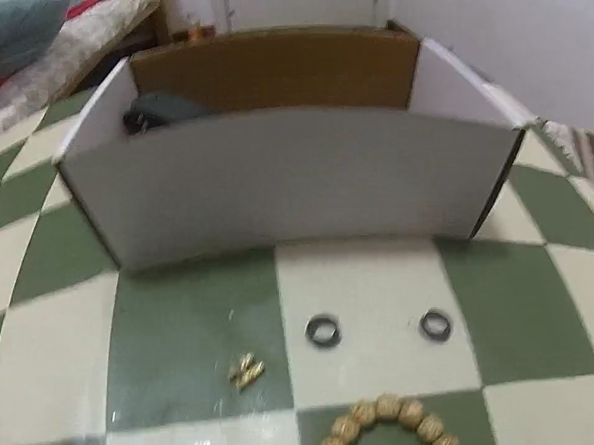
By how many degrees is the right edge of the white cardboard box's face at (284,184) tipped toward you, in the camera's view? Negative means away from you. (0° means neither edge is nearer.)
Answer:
-7
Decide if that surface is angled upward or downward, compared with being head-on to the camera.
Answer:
Downward
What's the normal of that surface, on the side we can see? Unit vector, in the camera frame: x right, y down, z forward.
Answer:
x=0.12, y=0.69, z=-0.72
